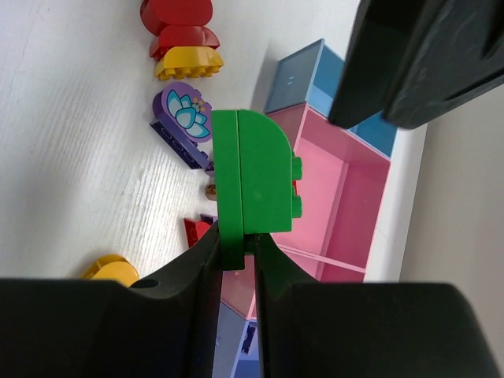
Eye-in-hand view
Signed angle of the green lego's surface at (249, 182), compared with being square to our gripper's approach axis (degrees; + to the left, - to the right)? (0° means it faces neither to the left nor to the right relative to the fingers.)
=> 1
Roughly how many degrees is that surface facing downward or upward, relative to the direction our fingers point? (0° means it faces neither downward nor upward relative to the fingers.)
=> Up by 36°
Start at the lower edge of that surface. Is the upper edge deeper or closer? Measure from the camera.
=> Closer
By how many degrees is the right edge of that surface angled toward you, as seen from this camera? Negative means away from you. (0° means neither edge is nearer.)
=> 2
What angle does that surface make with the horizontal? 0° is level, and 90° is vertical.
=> 36°
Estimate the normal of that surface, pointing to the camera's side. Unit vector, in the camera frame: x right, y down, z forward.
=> (-0.02, 0.23, -0.97)
